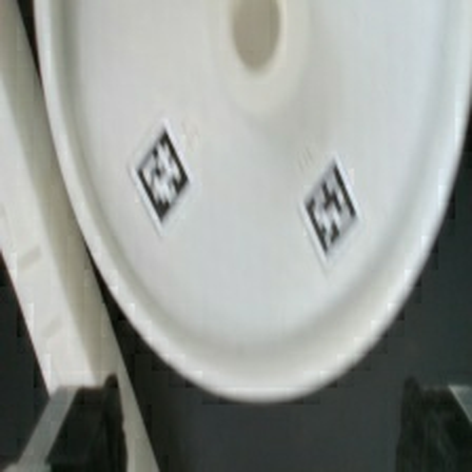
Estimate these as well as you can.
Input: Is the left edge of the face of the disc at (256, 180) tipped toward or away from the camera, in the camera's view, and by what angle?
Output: Toward by 3°.
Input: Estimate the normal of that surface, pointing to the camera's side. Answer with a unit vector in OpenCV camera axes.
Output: (0.00, 0.21, -0.98)
